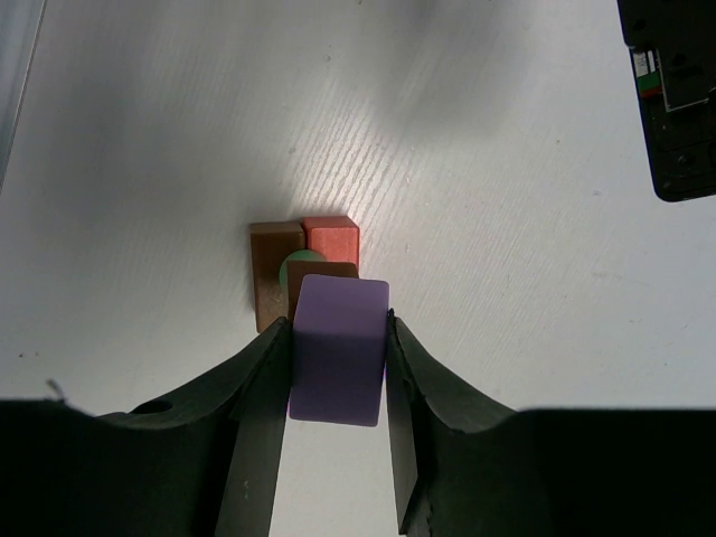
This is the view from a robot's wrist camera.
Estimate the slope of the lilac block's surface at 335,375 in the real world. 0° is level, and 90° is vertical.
16°

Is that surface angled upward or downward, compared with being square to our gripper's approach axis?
up

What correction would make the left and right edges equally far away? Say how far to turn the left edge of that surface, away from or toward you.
turn it toward me by 5°

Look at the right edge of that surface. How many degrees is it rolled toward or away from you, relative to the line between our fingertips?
toward by 1°

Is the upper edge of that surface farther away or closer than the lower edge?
closer

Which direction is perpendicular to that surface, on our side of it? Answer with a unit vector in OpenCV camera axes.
(-0.03, 0.20, -0.98)

